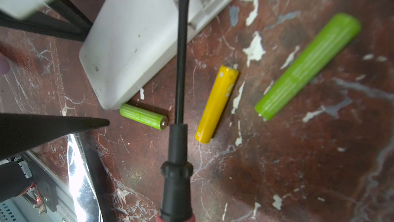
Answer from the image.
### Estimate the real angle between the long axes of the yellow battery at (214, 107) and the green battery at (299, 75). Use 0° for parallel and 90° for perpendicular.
14 deg

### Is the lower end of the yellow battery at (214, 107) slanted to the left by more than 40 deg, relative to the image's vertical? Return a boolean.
false

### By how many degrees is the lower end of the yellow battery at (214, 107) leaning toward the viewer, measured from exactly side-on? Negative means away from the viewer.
-16

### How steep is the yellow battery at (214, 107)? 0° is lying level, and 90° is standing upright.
1 deg

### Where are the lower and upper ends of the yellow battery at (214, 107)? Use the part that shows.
(200, 142) and (230, 67)

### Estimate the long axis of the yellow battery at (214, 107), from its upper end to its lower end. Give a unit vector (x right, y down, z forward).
[-0.33, 0.89, 0.31]

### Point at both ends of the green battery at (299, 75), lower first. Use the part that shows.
(262, 116) and (352, 16)

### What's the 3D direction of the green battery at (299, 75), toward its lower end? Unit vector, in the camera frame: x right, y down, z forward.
[-0.53, 0.78, 0.34]

